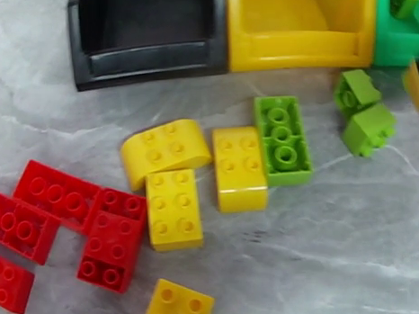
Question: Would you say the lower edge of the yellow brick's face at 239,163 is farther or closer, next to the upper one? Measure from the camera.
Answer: Closer.

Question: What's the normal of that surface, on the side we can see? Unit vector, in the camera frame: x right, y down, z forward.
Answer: [0.00, -0.48, -0.88]

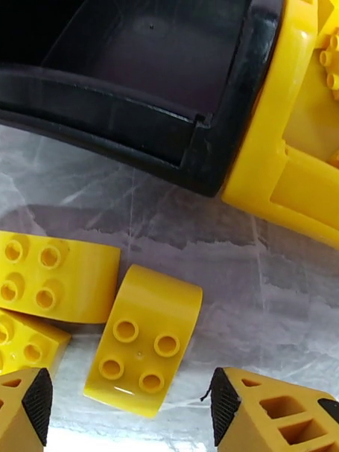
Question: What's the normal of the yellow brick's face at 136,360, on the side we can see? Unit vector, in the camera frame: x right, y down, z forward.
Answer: [0.04, -0.16, -0.99]

